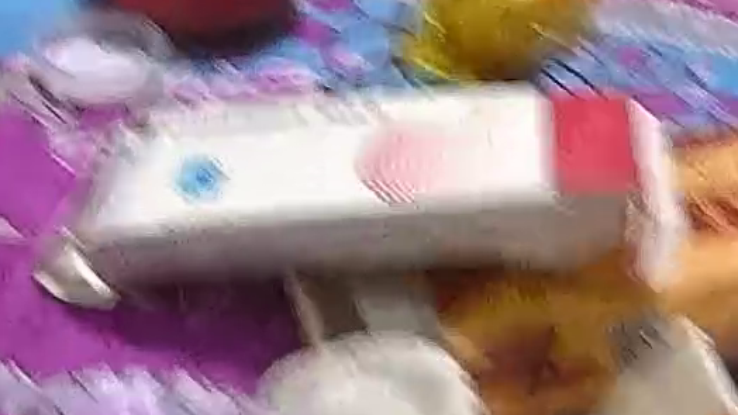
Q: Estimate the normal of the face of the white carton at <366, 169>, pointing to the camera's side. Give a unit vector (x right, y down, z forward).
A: (-0.15, -0.70, -0.70)
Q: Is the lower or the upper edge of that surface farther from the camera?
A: The upper edge.
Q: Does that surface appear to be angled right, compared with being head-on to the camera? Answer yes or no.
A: No.
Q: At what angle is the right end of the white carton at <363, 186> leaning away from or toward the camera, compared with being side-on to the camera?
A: 12° toward the camera.
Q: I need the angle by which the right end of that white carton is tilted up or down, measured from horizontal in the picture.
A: 3° up.
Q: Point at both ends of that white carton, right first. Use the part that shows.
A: <670, 175> and <57, 207>
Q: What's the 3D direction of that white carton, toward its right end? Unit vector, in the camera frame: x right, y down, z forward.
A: (0.98, -0.05, -0.18)
